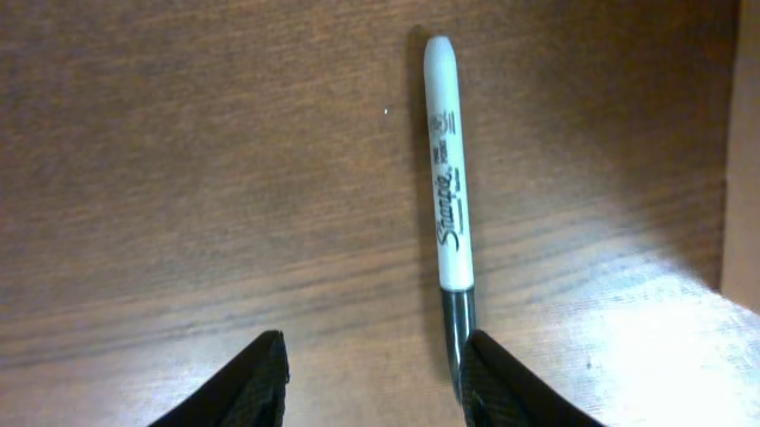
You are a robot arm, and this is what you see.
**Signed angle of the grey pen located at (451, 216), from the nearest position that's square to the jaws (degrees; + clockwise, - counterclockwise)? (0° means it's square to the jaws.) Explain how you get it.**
Ends: upper (439, 36); lower (463, 400)
Axis, lower to upper (right, down, forward): [-0.10, -0.98, -0.19]
Fingers: [0.00, -0.44, 0.90]
Result: -7

